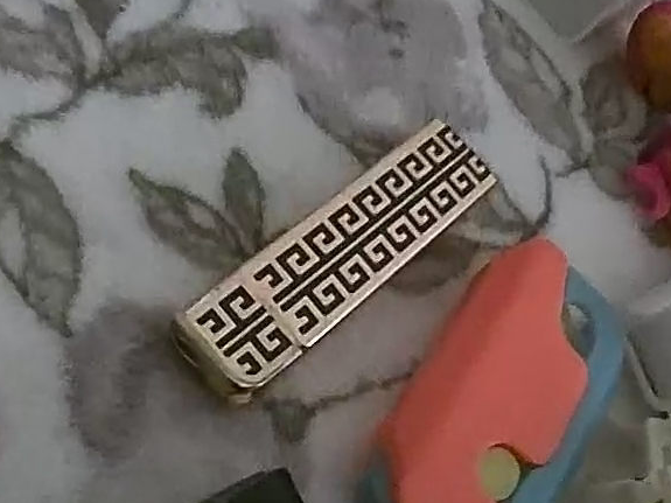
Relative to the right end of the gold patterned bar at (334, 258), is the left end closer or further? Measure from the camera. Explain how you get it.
Ends: left (195, 371); right (471, 146)
Axis, right to left (right, down, forward): x=-0.69, y=0.55, z=-0.47
Result: Closer

